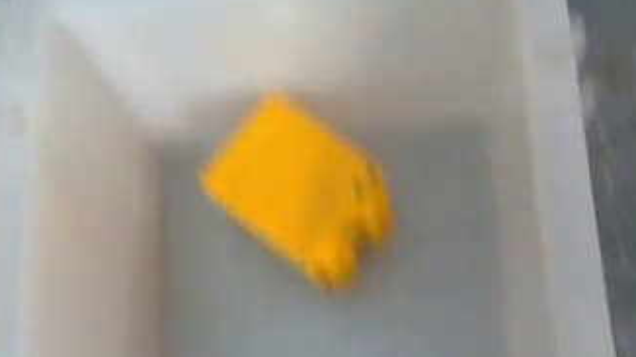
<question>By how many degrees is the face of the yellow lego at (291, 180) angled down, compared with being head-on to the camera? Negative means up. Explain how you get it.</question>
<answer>Normal (right, down, forward): x=-0.17, y=-0.32, z=-0.93
Result: -19</answer>
